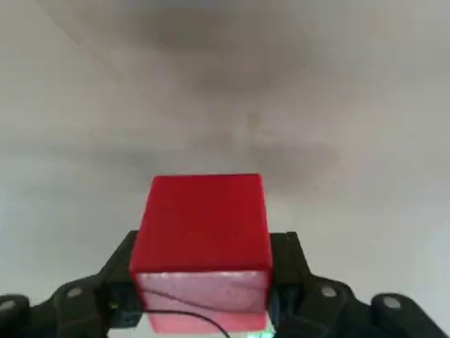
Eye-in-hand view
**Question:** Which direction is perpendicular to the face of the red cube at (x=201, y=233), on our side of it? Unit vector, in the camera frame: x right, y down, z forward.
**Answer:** x=-0.03, y=-0.79, z=-0.62

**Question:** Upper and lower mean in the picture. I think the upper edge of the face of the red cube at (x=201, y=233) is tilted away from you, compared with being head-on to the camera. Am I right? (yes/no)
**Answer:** yes

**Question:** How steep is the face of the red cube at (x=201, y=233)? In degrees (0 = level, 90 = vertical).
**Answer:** 88°

